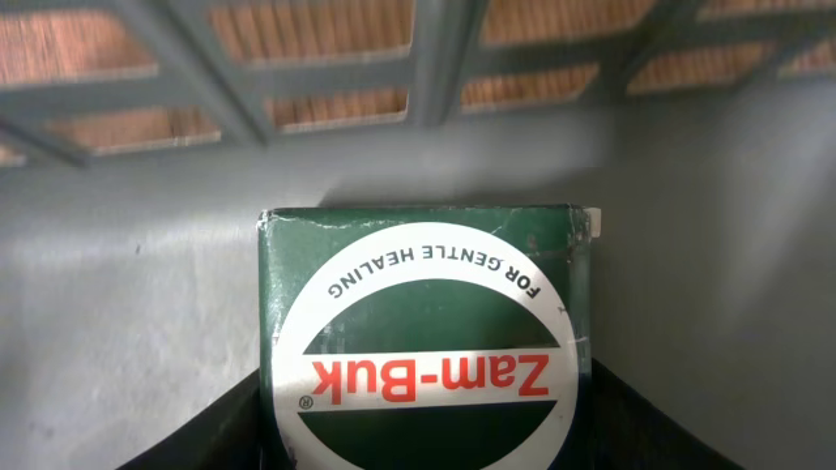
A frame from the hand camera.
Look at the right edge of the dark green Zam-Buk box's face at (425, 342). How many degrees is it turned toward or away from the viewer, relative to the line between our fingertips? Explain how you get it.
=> Normal (right, down, forward): [0.07, -0.02, -1.00]
Line between the fingertips: [1.00, 0.01, 0.00]
Result: Away by 4 degrees
